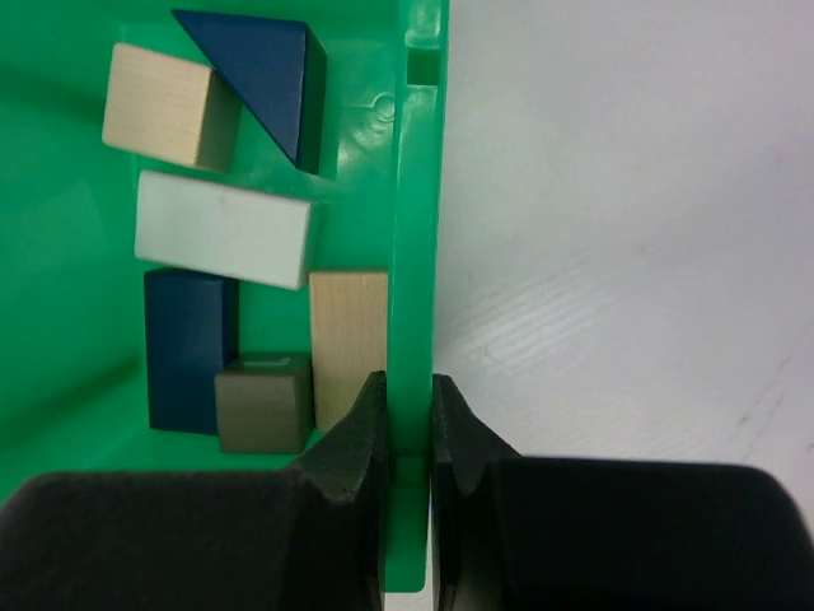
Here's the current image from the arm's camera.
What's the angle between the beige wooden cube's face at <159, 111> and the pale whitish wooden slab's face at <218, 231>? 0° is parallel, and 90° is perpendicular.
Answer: 2°.
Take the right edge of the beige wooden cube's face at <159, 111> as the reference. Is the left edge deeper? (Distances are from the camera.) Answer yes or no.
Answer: Yes.
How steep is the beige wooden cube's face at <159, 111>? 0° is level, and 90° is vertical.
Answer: 4°.
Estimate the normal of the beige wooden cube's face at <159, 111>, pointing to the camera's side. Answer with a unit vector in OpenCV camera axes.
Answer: [-0.11, 0.13, -0.98]
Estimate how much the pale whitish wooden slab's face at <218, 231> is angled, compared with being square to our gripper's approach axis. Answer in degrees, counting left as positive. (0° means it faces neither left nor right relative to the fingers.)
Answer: 7
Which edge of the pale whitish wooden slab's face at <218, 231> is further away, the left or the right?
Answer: Left.
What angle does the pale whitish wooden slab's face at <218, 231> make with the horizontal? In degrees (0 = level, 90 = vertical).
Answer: 3°.
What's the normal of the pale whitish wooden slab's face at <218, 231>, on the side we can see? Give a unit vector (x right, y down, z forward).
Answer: [-0.11, 0.17, -0.98]
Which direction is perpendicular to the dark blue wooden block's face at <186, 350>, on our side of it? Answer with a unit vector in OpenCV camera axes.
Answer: [-0.06, 0.13, -0.99]
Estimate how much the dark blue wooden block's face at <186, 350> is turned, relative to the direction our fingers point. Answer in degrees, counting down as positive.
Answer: -42
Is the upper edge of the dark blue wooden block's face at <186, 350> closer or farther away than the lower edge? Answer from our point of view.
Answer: Closer.
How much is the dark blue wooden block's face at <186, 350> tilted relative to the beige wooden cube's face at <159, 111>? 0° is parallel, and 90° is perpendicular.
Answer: 3°.
